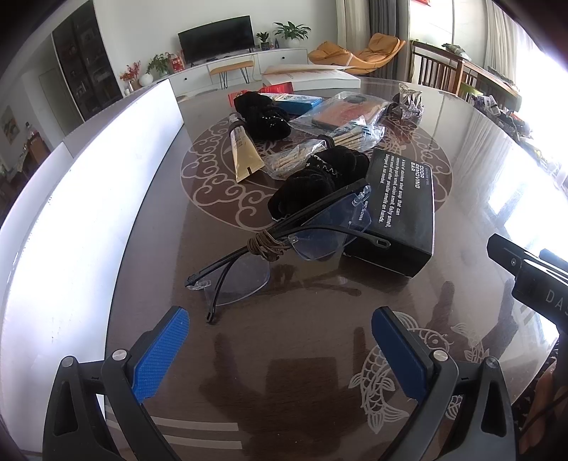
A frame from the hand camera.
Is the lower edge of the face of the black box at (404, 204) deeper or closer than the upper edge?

closer

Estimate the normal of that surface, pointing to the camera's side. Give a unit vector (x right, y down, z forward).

(-0.07, -0.60, -0.80)

